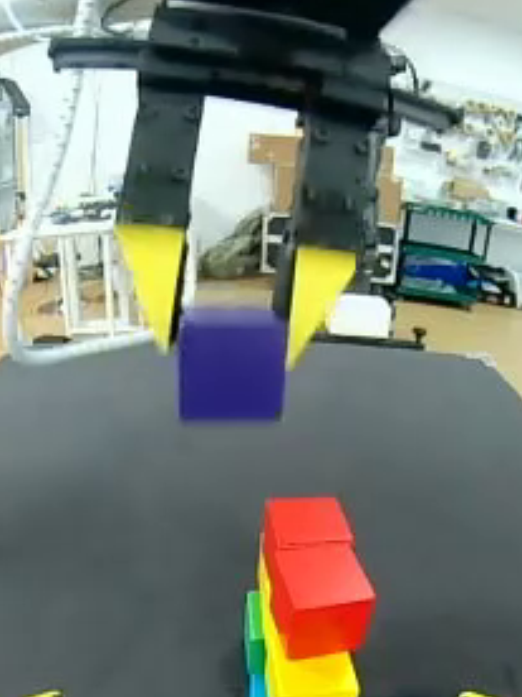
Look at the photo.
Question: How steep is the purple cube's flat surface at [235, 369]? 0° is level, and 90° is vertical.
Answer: 77°

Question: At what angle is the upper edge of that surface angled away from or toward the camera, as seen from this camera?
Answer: toward the camera by 11°

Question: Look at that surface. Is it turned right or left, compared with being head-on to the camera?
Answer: right

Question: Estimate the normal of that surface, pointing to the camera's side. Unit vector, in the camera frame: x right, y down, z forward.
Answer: (0.19, 0.15, -0.97)

